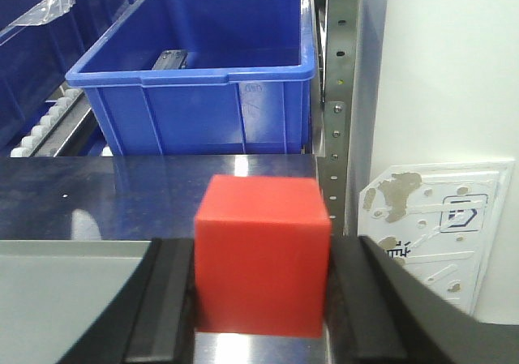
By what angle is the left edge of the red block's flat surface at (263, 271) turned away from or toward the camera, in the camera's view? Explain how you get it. Normal (right, down, forward): x=0.01, y=0.34, z=-0.94
Result: toward the camera by 1 degree
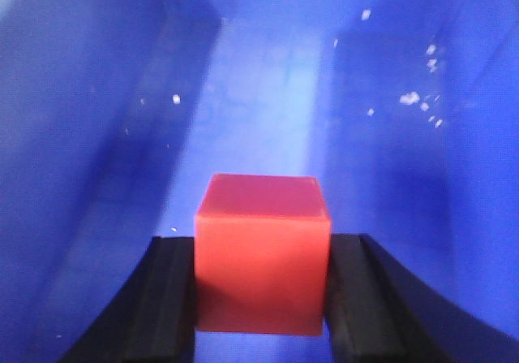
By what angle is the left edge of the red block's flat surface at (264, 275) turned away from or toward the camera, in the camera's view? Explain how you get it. Normal (right, down, forward): x=-0.01, y=0.45, z=-0.89
Result: 0 degrees
